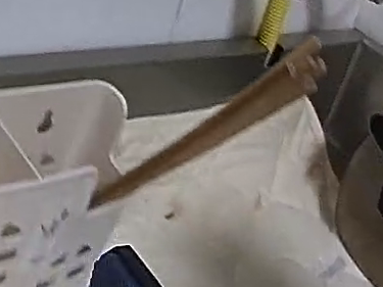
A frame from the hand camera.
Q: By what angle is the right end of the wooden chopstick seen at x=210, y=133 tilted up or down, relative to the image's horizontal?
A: 33 degrees up.
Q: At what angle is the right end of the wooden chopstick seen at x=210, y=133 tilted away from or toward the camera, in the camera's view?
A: 27 degrees toward.
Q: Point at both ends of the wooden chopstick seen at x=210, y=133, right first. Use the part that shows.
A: x=325, y=52 and x=89, y=207
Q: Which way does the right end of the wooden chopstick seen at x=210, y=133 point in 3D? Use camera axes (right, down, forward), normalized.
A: x=0.76, y=-0.45, z=-0.46
